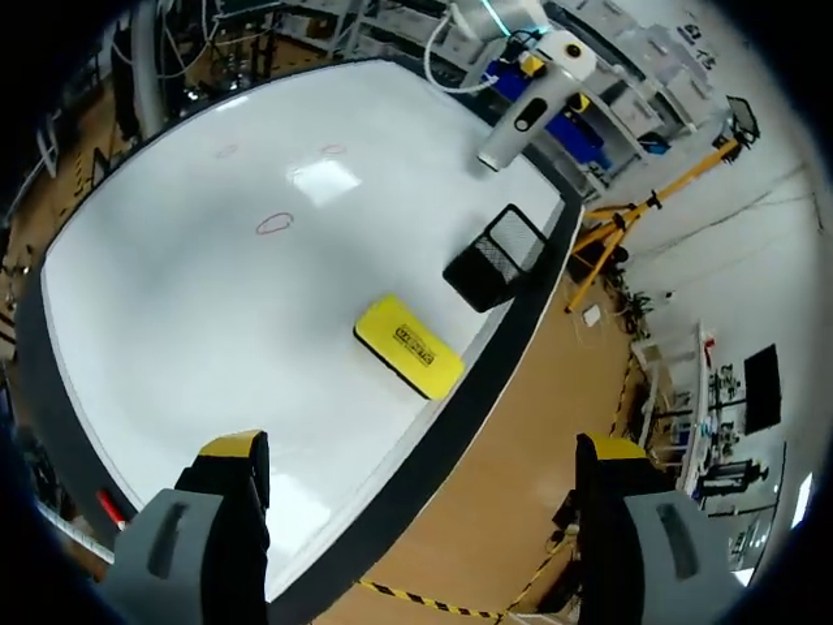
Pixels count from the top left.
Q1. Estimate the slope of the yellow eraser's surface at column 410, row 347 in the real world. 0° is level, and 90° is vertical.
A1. 1 deg

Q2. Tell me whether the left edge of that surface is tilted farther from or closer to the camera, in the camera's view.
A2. Closer

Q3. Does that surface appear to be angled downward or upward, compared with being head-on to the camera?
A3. Up

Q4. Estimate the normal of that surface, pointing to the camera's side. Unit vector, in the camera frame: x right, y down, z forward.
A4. (0.35, -0.30, -0.89)

